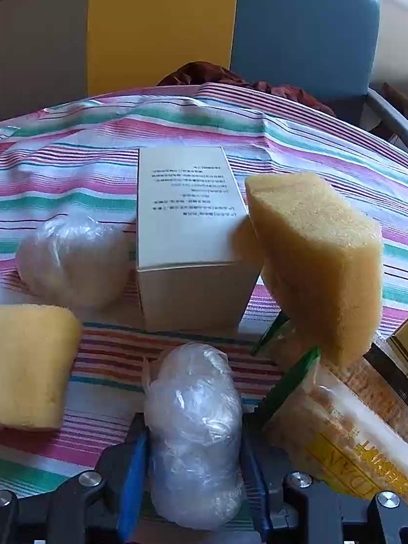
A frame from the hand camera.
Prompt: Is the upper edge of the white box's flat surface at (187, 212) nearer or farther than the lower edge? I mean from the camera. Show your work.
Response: Normal (right, down, forward): (0.10, -0.61, -0.78)
Result: Farther.

